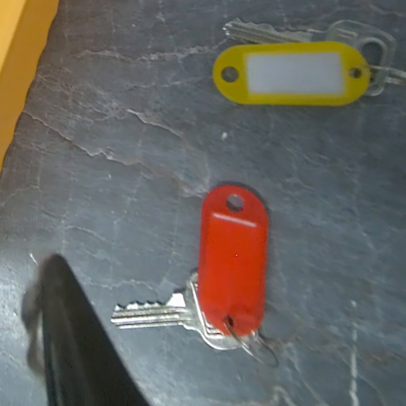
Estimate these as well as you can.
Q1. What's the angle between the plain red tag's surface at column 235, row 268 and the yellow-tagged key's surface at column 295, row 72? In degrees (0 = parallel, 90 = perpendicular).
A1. 4°.

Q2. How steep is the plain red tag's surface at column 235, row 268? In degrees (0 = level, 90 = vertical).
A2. 2°.

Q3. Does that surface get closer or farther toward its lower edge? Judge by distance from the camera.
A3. Farther.

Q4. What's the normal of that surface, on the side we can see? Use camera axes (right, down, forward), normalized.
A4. x=-0.01, y=0.11, z=-0.99

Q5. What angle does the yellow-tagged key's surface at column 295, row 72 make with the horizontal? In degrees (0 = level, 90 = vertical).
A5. 2°.

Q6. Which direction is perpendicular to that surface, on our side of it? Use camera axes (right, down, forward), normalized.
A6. x=-0.07, y=0.15, z=-0.99

